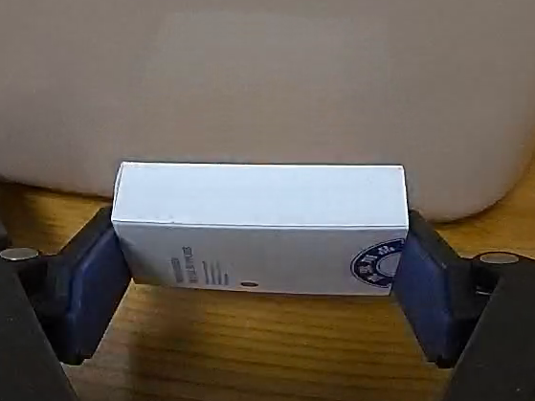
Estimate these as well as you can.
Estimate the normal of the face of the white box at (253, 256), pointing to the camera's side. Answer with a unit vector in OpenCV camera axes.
(-0.03, 0.74, -0.67)
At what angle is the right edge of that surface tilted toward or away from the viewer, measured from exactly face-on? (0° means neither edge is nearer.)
toward by 5 deg
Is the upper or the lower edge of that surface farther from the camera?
lower
